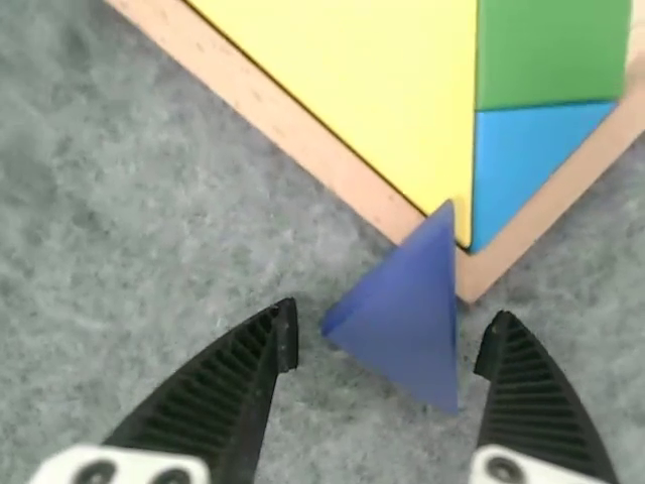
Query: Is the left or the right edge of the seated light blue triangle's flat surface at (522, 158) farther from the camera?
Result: Right.
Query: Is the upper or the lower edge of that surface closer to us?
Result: Upper.
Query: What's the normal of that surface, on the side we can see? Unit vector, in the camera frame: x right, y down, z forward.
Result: x=0.09, y=0.29, z=-0.95
